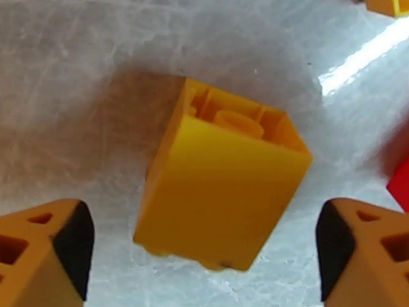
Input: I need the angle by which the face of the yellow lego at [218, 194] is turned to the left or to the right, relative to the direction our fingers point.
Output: Left by 3 degrees.
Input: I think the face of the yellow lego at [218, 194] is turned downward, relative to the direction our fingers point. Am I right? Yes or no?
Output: No.
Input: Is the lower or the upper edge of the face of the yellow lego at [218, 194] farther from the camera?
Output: Lower.
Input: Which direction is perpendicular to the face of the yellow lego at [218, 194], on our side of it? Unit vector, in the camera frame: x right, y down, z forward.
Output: (0.02, 0.45, -0.89)
